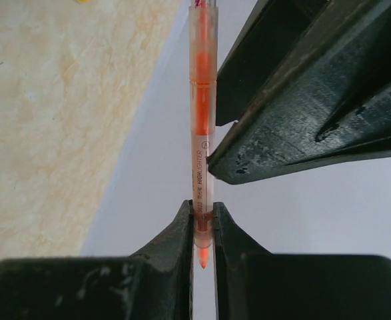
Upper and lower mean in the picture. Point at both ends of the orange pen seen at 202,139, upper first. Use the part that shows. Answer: 202,0 and 203,268
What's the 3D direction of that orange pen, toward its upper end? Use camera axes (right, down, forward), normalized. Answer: (-0.02, -0.84, -0.54)
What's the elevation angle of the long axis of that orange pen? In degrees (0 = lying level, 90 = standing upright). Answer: 18 deg
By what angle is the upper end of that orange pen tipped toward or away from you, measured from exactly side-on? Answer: 36 deg toward me
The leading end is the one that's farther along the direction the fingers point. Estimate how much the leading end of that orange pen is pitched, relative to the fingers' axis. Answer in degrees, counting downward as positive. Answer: -73
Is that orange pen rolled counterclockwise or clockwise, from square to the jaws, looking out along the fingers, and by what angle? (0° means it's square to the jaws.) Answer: 0 deg
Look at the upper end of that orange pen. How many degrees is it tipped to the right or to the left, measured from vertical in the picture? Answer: 0 deg
